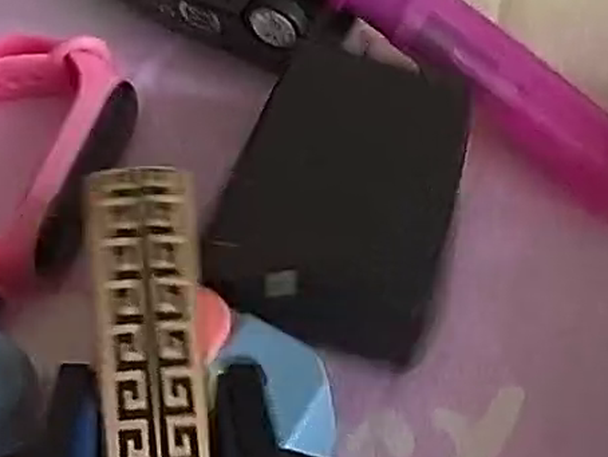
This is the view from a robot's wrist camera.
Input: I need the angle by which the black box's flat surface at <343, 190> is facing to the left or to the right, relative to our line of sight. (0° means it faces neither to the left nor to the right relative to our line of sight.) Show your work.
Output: Normal (right, down, forward): (0.03, -0.52, -0.86)
Result: 5 degrees right
